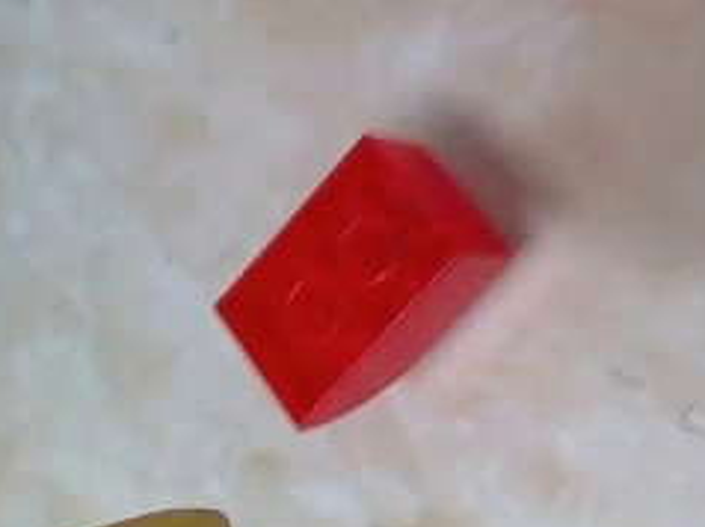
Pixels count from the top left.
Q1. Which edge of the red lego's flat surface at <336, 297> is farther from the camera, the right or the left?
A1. Left

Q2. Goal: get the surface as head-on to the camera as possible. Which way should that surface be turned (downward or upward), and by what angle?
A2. Turn it 2 deg down

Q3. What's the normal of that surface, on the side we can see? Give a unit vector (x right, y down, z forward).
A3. x=-0.56, y=-0.05, z=-0.83

